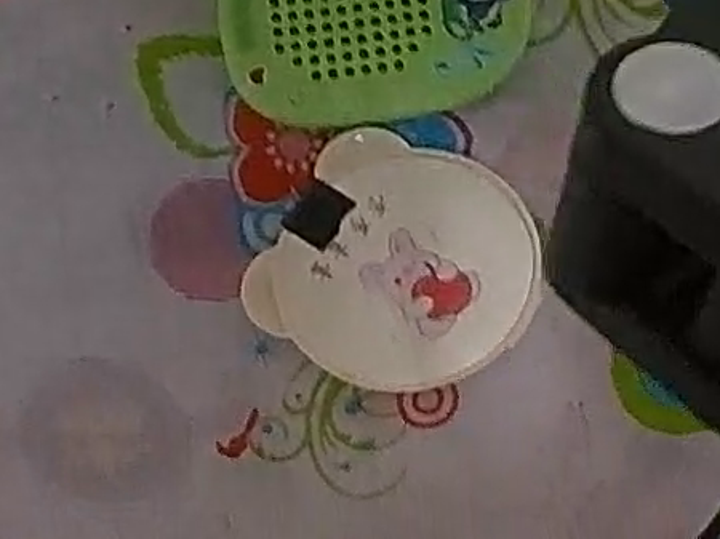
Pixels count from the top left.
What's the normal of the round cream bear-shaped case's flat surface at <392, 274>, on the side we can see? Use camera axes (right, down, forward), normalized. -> [0.08, 0.07, -0.99]
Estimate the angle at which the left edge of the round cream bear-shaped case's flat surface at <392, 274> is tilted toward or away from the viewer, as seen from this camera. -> Toward the viewer by 6°
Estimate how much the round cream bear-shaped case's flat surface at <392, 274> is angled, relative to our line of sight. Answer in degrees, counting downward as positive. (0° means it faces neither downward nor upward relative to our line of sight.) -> 4
